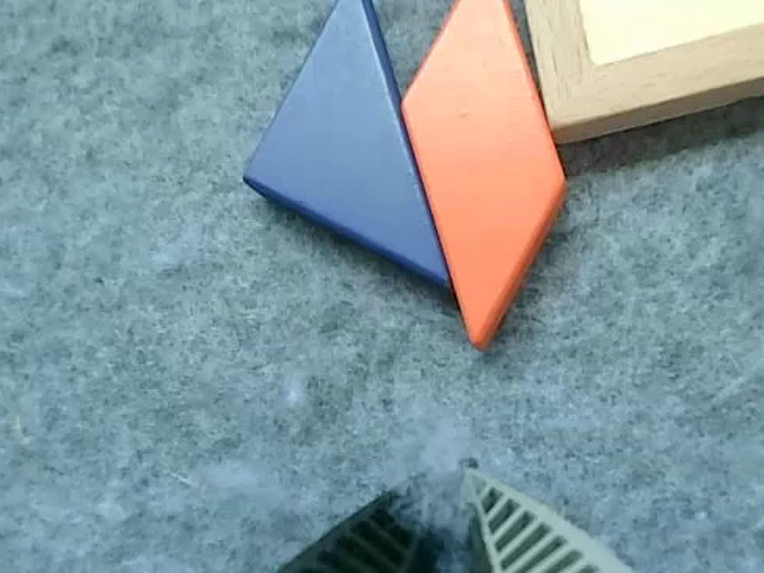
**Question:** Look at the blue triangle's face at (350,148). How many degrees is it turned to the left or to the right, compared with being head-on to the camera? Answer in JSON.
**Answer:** {"direction": "left", "degrees": 20}

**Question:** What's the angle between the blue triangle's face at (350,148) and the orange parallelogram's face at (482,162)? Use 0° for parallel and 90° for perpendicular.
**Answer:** 1 degree

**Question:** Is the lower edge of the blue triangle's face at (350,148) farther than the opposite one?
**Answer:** nope

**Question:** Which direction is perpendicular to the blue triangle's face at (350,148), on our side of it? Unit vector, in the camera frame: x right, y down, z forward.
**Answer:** x=-0.29, y=-0.20, z=-0.94

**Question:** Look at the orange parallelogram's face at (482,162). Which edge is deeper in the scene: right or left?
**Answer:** left

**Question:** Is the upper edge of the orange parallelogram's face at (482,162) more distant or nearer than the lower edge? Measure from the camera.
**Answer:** more distant

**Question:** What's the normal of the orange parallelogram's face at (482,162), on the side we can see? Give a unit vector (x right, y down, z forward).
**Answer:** x=-0.27, y=-0.18, z=-0.94

